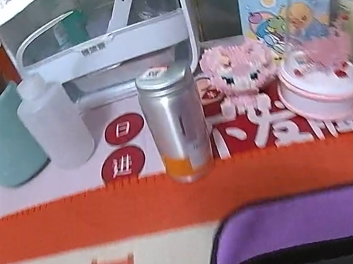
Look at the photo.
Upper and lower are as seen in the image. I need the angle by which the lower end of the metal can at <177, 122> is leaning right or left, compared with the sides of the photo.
right by 13 degrees
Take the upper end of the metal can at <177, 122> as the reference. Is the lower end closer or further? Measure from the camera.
further
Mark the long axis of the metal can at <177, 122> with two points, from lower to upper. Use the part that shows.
<191, 181> and <163, 63>
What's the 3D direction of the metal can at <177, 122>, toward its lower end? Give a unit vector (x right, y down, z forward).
[0.21, 0.83, 0.52]
